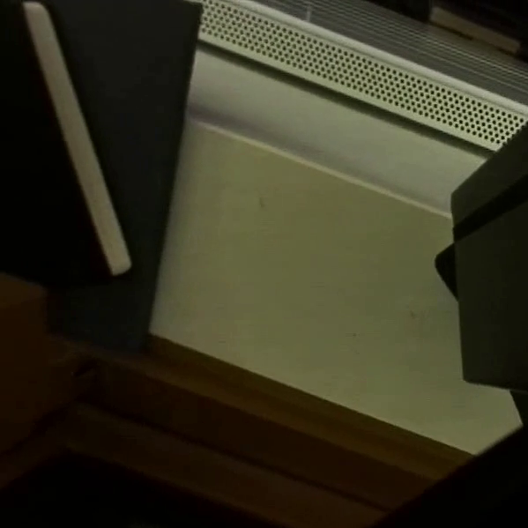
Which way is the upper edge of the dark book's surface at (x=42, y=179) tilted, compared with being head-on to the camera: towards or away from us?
Towards us.
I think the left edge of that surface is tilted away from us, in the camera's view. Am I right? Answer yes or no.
Yes.
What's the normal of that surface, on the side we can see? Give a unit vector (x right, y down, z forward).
x=-0.49, y=0.28, z=-0.83
